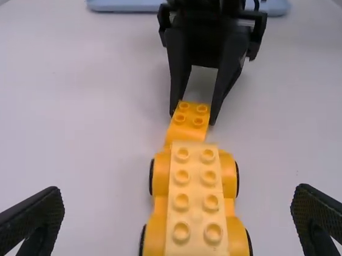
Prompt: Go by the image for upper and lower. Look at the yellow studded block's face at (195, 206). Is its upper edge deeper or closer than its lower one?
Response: deeper

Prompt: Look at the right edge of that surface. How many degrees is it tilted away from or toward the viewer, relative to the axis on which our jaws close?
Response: away by 2°

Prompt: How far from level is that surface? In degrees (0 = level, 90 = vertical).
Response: 2°

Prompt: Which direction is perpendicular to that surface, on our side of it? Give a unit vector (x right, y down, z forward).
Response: [0.00, -0.69, -0.72]

